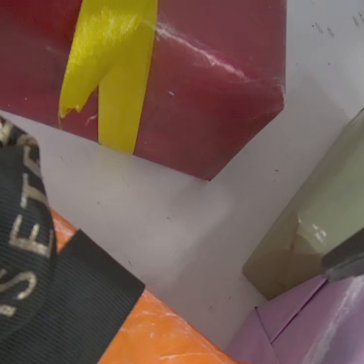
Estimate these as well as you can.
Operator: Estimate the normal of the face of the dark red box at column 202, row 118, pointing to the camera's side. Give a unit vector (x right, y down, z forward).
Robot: x=-0.09, y=0.87, z=-0.49
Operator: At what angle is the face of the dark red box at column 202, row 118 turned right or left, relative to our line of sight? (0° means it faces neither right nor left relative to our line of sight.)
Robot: 7° left
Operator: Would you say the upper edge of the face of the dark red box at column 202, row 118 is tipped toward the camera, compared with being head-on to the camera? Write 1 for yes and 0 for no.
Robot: 1
